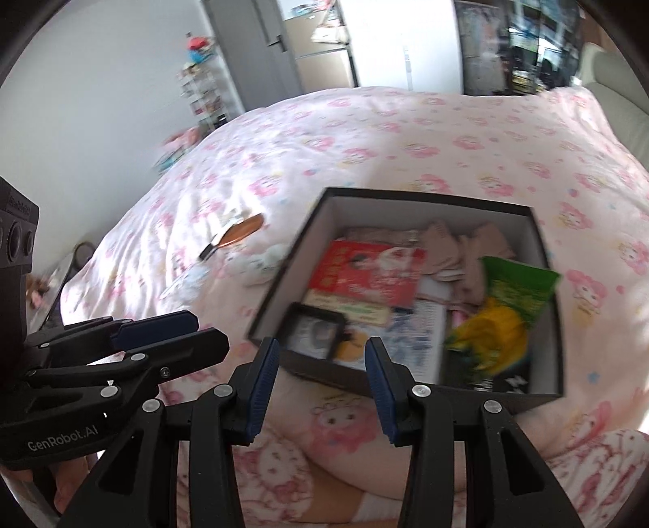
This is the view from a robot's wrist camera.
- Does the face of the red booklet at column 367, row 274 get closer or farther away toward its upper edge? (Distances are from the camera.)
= Farther away.
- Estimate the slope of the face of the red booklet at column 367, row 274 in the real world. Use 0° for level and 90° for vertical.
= 7 degrees.
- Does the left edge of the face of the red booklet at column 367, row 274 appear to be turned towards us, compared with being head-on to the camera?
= No.
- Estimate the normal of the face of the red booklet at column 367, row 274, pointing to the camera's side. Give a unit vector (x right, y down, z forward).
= [-0.29, -0.65, -0.70]
